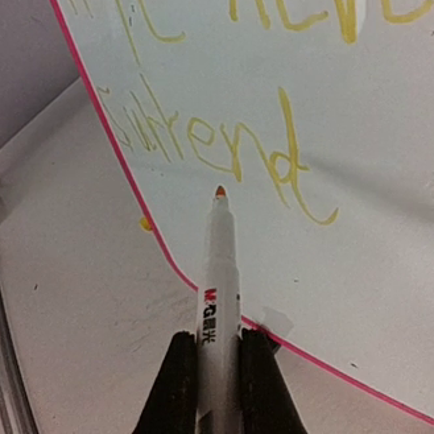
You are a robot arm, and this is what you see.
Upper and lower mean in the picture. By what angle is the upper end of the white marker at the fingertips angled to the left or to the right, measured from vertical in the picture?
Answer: 3 degrees to the right
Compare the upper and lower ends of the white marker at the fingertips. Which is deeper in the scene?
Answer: The upper end
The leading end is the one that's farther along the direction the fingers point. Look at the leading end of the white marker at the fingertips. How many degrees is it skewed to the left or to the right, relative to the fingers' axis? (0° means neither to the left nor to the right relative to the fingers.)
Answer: 2 degrees to the right
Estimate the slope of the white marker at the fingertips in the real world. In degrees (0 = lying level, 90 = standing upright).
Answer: 17 degrees
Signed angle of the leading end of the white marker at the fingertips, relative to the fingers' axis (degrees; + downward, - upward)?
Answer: 1
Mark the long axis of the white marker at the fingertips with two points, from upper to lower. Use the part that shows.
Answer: [224, 186] and [213, 433]
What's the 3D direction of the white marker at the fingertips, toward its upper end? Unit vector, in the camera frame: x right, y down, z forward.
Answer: x=0.04, y=-0.62, z=0.79
